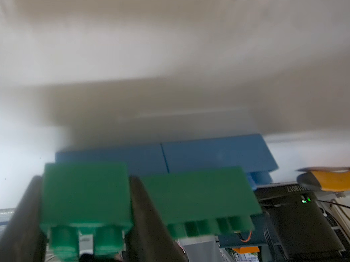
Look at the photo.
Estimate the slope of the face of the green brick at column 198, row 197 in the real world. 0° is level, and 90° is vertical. 84°.
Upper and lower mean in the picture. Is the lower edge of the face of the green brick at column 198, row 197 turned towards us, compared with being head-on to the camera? Yes.
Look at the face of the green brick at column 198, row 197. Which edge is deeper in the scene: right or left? Right.
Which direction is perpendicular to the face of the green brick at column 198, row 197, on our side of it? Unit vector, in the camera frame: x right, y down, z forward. (0.32, -0.49, -0.81)
